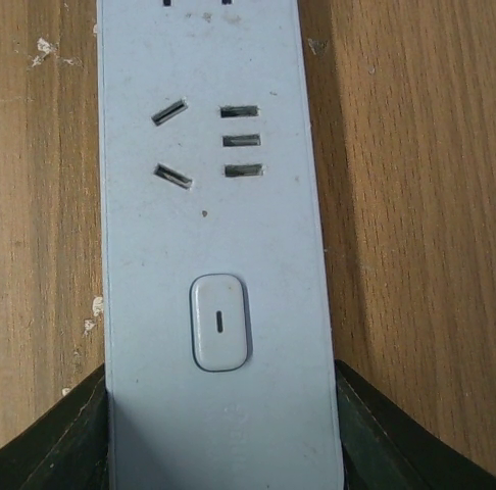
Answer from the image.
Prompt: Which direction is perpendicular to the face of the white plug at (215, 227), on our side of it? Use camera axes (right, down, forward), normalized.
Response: x=0.11, y=-0.17, z=-0.98

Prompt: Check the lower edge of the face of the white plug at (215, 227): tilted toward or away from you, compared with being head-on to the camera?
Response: Toward

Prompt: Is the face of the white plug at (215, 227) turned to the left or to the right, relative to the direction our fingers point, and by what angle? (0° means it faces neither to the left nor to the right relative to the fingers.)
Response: Right by 4°

